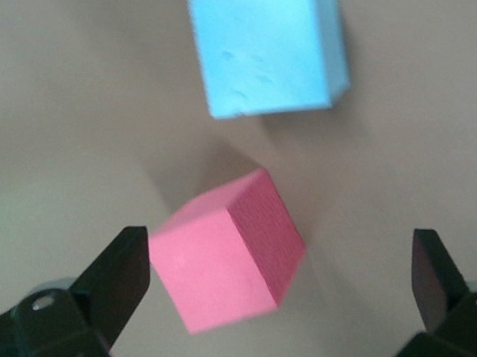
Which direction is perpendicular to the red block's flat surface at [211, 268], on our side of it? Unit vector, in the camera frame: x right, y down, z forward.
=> (-0.36, 0.36, -0.86)
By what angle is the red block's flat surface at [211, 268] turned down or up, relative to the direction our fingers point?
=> Down by 5 deg.
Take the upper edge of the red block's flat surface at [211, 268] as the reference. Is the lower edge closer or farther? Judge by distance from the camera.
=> Farther.
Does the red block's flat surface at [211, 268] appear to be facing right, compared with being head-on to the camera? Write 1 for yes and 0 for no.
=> 0
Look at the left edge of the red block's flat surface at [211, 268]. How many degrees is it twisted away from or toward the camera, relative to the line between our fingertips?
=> Away from the camera by 12 deg.
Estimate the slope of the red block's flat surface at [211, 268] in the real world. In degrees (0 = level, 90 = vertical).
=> 2 deg.
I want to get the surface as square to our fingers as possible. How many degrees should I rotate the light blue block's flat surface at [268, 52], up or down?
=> Turn it up by 4 deg.
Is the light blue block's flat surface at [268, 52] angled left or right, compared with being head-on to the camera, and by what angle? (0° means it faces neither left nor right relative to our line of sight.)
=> Left by 19 deg.
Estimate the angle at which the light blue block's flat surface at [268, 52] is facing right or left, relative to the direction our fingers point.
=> Left by 14 deg.
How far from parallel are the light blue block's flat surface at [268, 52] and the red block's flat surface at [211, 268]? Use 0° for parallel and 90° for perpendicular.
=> 2 deg.
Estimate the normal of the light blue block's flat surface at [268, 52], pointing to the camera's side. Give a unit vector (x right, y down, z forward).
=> (-0.38, 0.35, -0.86)
